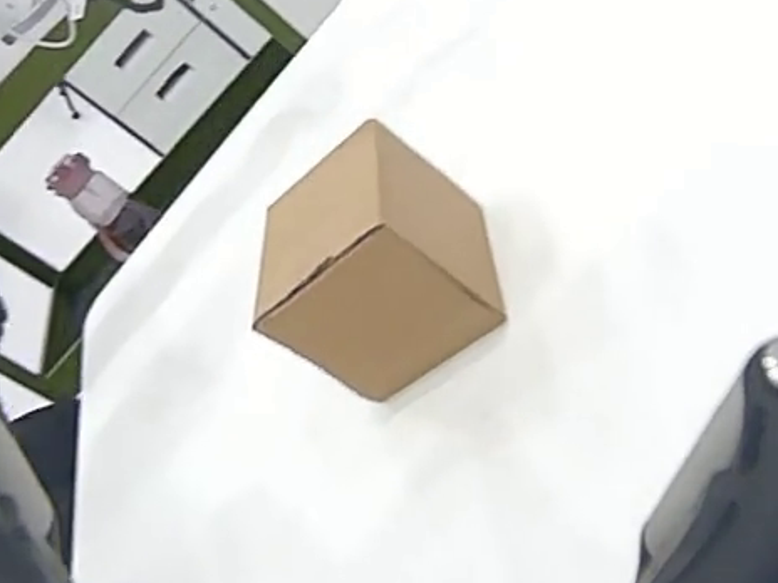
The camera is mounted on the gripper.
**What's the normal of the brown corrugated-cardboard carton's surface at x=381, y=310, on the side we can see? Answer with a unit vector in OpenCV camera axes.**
(0.04, 0.65, -0.76)

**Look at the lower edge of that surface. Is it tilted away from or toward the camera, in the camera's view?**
Away

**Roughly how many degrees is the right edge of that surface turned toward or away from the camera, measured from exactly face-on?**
Away by 2°

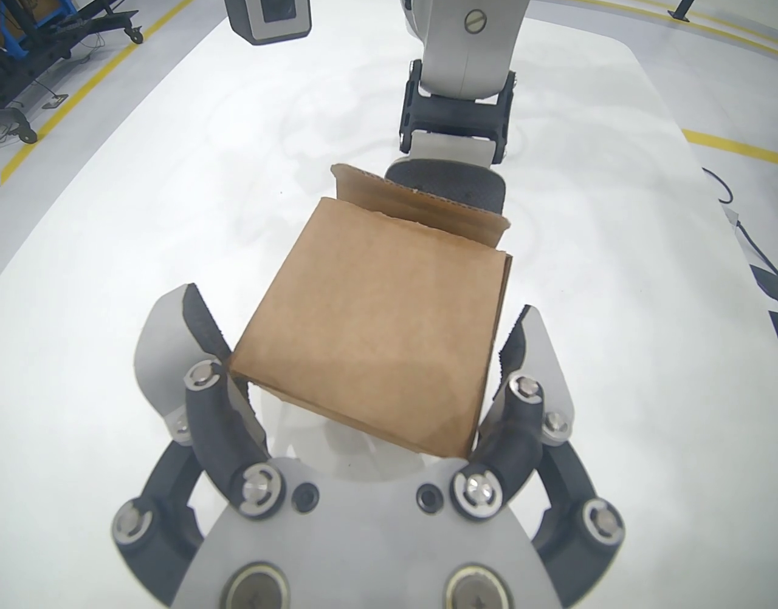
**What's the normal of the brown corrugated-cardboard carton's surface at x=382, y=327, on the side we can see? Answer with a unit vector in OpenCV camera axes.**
(0.09, -0.42, -0.90)

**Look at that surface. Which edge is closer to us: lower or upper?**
Lower

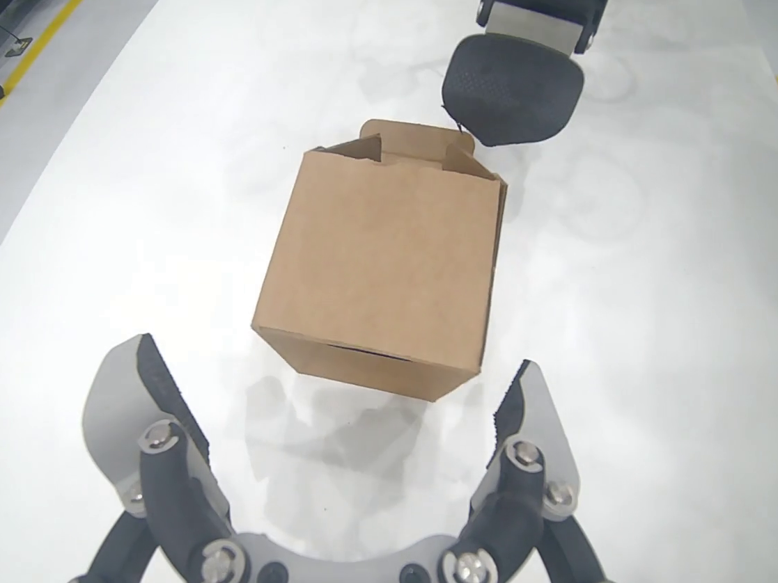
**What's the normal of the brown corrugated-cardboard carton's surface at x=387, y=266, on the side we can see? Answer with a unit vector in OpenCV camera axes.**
(0.05, -0.41, -0.91)

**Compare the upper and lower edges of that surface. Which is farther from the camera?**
Upper

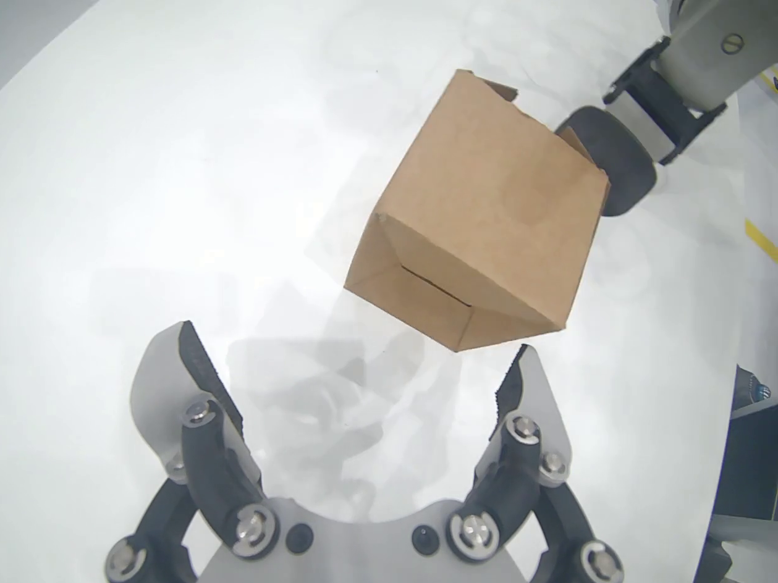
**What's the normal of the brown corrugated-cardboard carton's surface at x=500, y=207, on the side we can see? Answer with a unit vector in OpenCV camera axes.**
(0.27, -0.27, -0.92)

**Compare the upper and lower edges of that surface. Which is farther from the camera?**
Upper

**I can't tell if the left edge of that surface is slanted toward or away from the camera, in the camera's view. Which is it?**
Toward

